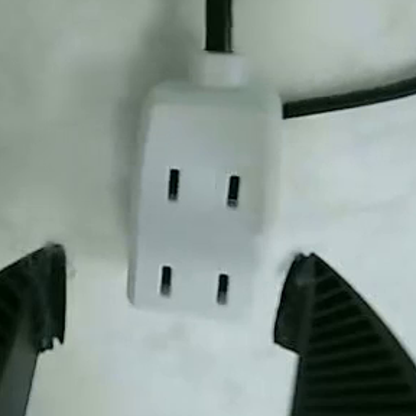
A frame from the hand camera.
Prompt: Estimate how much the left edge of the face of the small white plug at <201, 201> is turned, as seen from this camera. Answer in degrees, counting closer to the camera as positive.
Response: 4

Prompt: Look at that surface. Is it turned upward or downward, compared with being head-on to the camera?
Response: downward

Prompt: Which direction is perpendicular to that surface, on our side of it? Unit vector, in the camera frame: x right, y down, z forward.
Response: (0.08, 0.31, -0.95)

